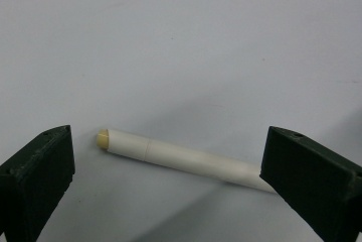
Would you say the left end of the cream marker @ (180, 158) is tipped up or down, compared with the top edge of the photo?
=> Up.
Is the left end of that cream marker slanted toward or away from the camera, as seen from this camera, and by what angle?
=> Toward by 6 deg.
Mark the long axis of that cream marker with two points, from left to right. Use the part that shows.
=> (96, 137) and (276, 182)
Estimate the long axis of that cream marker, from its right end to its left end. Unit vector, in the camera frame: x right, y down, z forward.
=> [-0.97, -0.23, -0.05]
